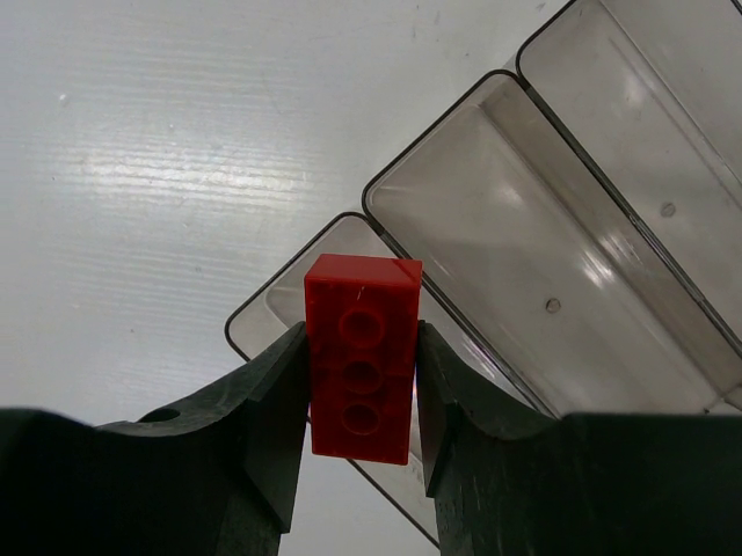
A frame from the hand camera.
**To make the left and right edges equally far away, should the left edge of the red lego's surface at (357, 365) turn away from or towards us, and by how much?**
Turn it towards us by 6 degrees.

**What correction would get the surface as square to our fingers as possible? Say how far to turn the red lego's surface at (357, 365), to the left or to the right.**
Turn it right by 3 degrees.

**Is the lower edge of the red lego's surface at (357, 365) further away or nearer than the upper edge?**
Further away.

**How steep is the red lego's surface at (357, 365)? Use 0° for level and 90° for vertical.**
10 degrees.

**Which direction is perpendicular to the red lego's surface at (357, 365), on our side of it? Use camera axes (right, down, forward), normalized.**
[-0.07, 0.33, -0.94]

